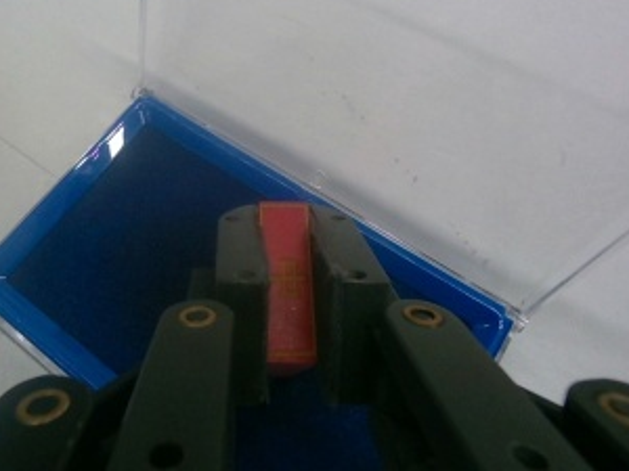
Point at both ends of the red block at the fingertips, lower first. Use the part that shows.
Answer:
<296, 375> and <285, 203>
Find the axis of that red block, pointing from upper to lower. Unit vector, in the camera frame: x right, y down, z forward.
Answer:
[0.08, 0.90, -0.44]
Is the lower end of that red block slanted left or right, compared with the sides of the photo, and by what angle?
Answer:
4° right.
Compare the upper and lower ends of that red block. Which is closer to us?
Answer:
Lower.
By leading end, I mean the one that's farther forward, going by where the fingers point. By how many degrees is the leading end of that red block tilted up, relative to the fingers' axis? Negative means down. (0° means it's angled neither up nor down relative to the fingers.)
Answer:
44
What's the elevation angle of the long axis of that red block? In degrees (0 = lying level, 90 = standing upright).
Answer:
6°.
